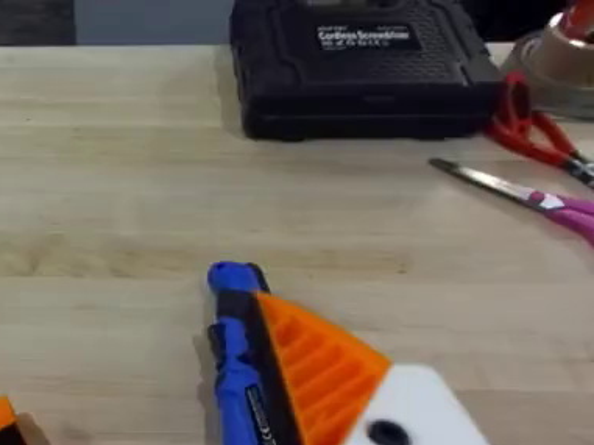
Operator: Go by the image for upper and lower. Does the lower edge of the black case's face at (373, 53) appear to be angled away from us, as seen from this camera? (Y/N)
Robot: N
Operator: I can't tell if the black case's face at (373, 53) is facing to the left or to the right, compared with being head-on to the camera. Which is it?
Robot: right
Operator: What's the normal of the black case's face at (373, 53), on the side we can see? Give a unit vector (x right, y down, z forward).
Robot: [0.22, -0.59, -0.78]
